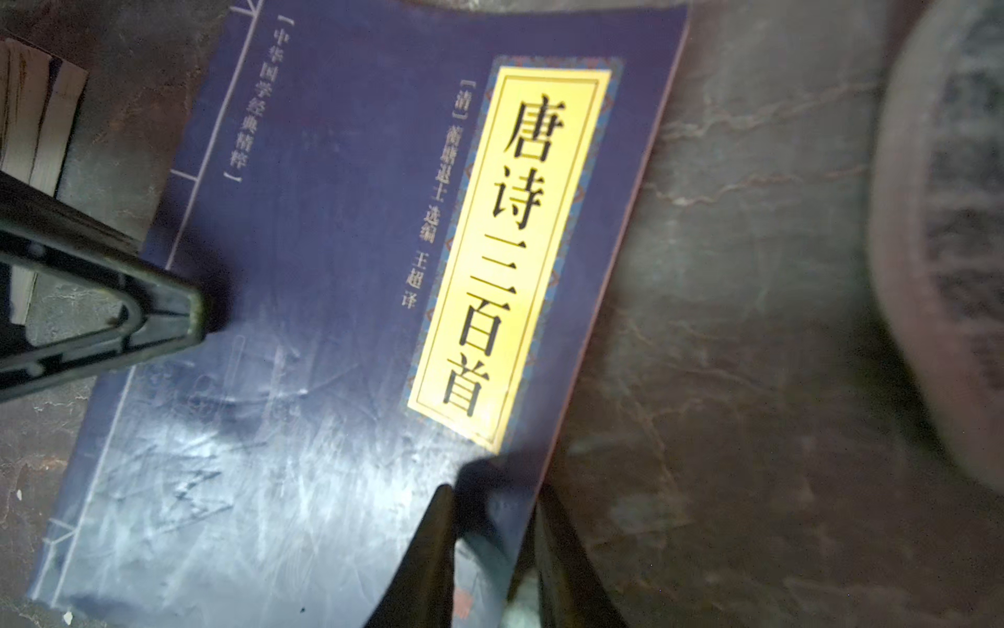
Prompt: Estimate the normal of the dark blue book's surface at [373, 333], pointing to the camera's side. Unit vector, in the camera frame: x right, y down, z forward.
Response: (-0.24, 0.00, -0.97)

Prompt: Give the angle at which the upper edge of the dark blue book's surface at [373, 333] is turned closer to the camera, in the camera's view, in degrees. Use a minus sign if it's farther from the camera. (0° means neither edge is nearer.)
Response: 3

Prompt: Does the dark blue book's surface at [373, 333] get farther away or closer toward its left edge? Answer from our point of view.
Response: Farther away.

